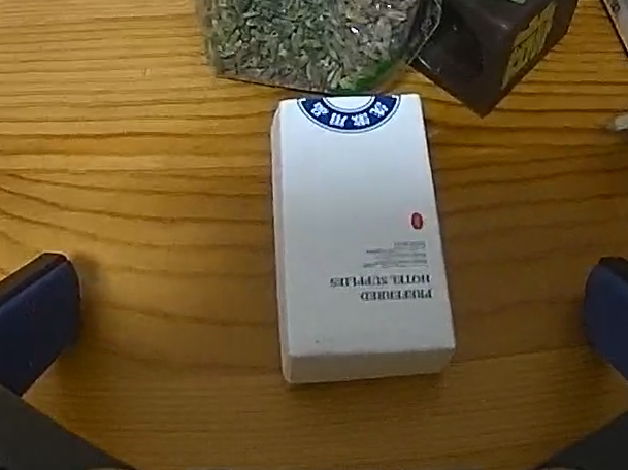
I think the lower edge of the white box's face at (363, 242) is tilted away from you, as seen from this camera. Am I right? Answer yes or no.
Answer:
No
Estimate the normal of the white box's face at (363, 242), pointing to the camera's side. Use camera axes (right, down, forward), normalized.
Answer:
x=0.00, y=-0.46, z=-0.89
